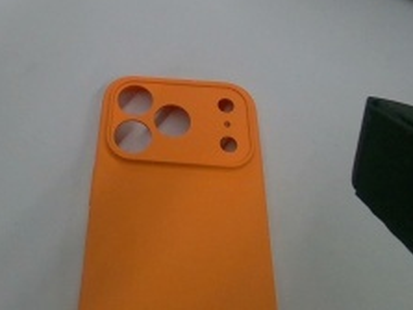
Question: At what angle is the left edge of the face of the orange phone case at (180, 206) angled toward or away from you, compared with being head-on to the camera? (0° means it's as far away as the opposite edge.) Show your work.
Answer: Normal (right, down, forward): x=0.19, y=-0.35, z=-0.92
Result: 8° toward me

